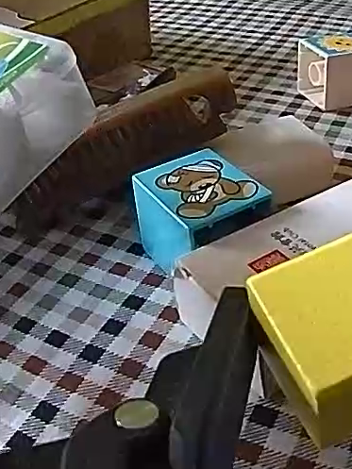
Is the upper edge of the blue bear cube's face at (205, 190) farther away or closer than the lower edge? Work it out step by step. Normal (right, down, forward): x=-0.10, y=-0.79, z=-0.60
Result: farther away
